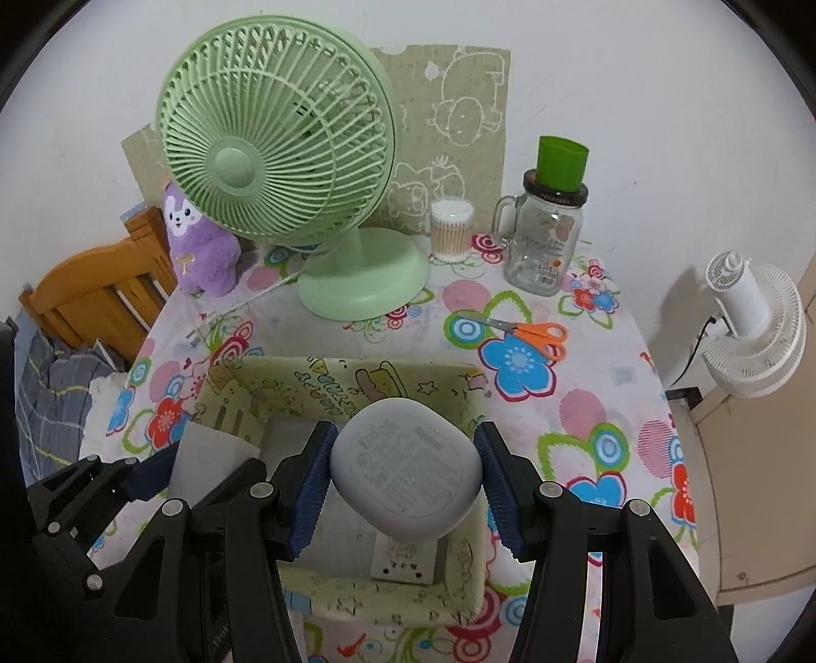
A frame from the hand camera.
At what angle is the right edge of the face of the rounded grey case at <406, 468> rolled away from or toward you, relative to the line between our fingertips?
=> toward by 2°
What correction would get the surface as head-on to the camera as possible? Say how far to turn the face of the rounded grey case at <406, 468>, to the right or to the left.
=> turn it right by 2°
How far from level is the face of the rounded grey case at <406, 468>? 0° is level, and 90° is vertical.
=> 5°
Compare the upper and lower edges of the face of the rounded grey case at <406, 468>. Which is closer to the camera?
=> lower
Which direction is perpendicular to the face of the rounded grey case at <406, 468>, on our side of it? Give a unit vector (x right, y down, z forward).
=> (-0.03, -0.58, -0.81)
